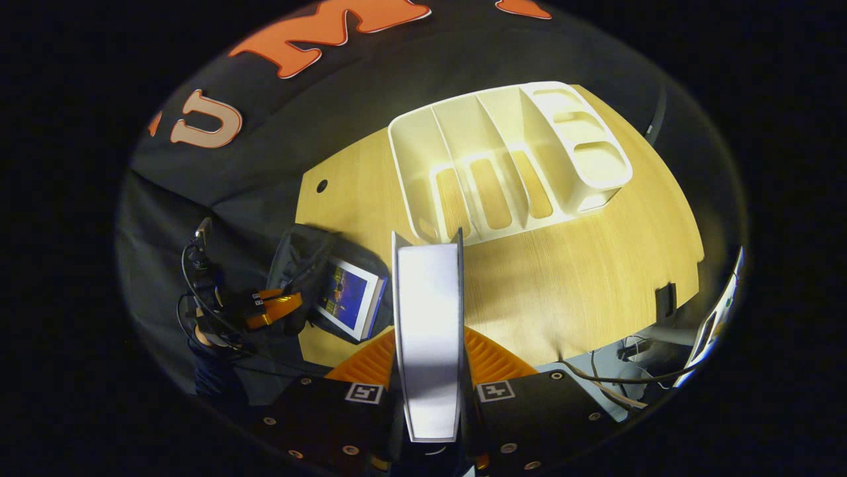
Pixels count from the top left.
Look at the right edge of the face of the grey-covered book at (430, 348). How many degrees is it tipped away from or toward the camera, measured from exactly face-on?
1° toward the camera
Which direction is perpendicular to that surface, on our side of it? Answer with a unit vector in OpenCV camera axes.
(-0.04, -0.22, -0.98)
